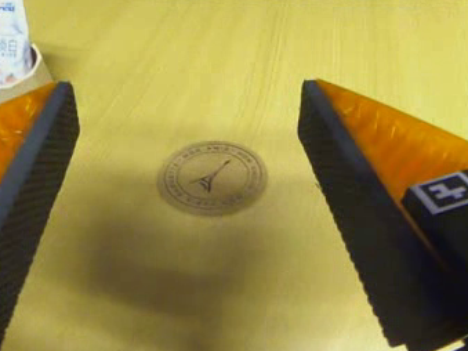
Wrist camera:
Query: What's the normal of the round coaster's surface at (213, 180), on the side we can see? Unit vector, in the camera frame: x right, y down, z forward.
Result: [-0.07, -0.48, -0.87]
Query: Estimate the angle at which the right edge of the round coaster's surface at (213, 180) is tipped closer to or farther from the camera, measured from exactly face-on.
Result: 7° closer
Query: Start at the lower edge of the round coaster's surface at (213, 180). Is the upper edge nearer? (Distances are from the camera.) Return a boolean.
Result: False
